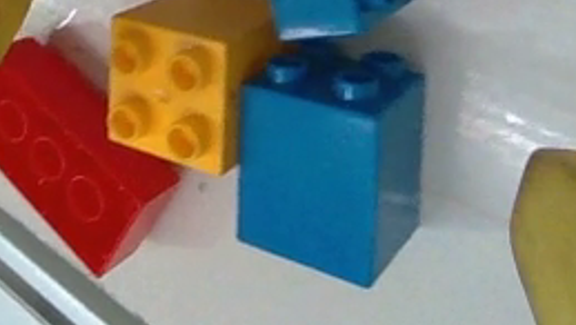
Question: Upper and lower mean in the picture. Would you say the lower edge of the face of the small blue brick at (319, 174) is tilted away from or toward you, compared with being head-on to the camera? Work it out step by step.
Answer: Normal (right, down, forward): (-0.42, 0.36, -0.83)
Result: away

